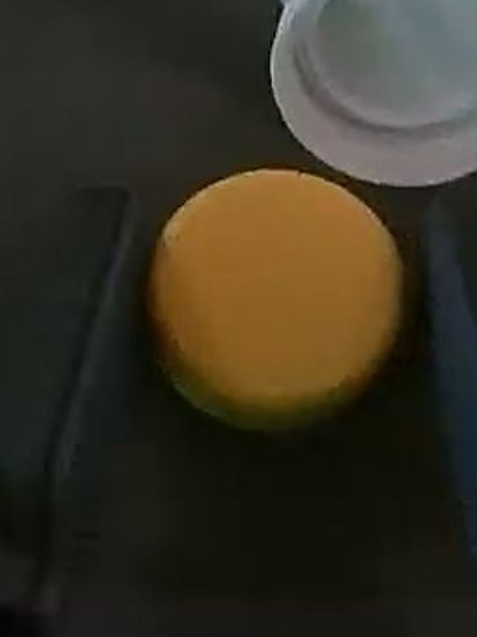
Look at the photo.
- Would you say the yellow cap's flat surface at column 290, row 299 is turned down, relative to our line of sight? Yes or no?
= no
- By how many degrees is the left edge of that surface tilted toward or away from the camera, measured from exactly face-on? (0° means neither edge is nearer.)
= toward by 4°
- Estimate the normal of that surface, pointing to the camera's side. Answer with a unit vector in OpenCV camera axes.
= (0.02, -0.26, -0.96)
